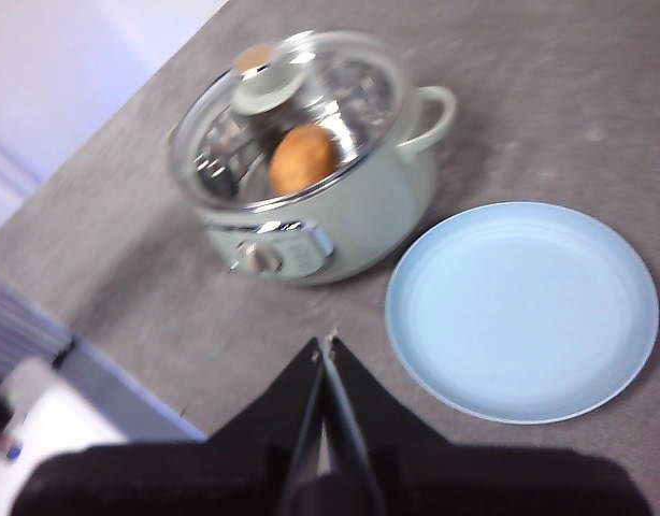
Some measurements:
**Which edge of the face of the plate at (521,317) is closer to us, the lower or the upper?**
lower

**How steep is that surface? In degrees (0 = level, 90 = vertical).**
1°

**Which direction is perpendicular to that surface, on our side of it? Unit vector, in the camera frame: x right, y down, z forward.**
x=-0.33, y=-0.55, z=-0.77

